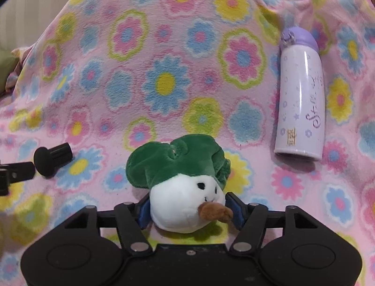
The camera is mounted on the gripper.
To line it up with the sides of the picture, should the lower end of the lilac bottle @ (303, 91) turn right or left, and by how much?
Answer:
Turn it 1 degree right
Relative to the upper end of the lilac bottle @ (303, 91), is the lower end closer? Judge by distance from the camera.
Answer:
Yes
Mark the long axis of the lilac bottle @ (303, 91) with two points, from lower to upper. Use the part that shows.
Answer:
(297, 157) and (298, 26)
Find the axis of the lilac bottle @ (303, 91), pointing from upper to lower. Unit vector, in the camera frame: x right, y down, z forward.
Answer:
[-0.23, 0.97, -0.09]
